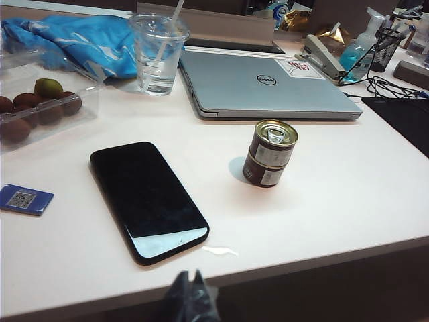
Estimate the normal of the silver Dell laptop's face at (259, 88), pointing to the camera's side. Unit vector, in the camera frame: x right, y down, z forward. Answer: x=0.19, y=-0.74, z=-0.64
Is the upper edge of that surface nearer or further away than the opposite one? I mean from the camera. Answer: further away
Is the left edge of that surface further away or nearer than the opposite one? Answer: nearer
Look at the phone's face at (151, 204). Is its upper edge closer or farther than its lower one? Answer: farther
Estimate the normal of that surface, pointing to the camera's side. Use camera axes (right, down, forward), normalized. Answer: x=0.19, y=-0.73, z=-0.65
